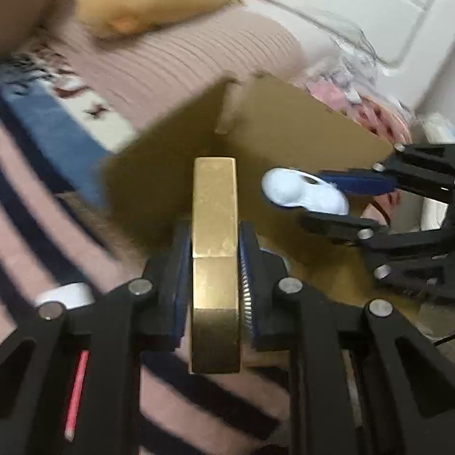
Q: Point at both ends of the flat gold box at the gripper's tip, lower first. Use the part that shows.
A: column 217, row 374 and column 213, row 157
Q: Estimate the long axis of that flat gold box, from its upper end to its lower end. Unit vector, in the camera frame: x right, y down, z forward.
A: [0.03, 0.95, -0.31]
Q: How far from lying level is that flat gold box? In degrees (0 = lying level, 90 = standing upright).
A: 10 degrees
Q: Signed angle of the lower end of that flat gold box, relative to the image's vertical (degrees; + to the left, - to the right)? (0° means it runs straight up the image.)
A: -1
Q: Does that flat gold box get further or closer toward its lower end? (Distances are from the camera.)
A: closer
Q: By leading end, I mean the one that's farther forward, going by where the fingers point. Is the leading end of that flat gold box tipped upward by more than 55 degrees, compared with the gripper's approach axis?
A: no
